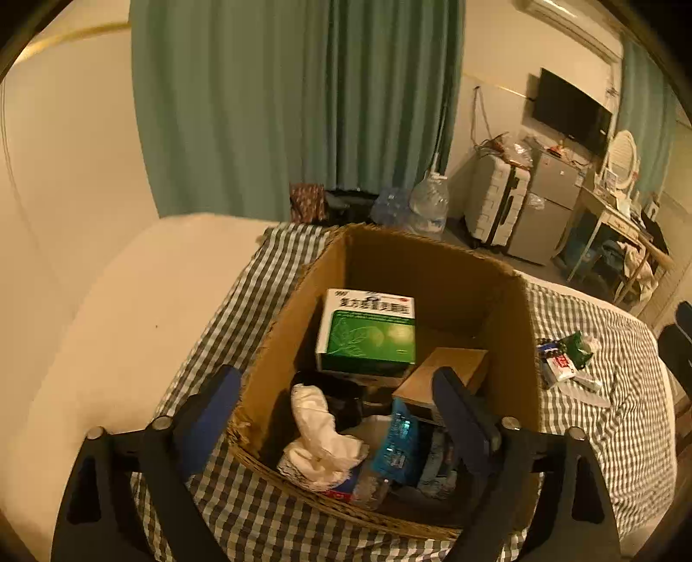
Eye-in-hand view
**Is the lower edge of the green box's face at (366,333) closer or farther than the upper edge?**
closer

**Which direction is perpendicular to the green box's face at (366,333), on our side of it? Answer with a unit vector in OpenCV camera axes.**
[0.03, -0.65, -0.76]

